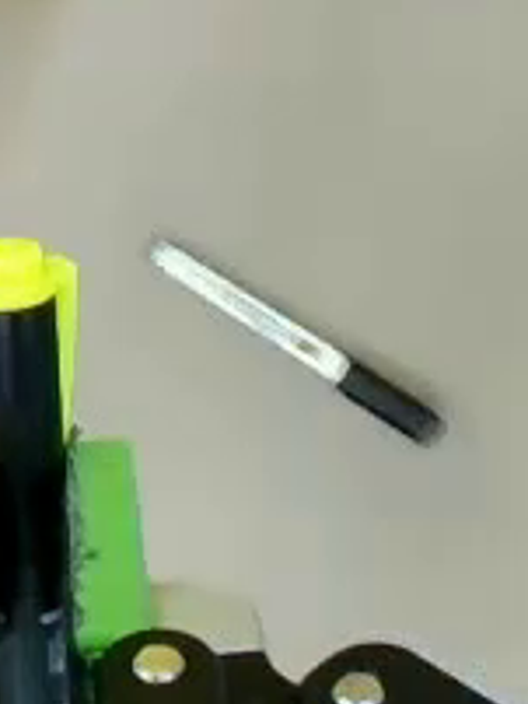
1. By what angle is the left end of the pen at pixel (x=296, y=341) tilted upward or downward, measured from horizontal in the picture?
up by 33°
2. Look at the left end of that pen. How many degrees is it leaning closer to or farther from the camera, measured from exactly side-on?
closer by 10°
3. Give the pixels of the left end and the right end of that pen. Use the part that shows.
(x=151, y=247) and (x=440, y=435)
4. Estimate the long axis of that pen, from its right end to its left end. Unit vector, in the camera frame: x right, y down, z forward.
x=-0.83, y=-0.54, z=-0.15
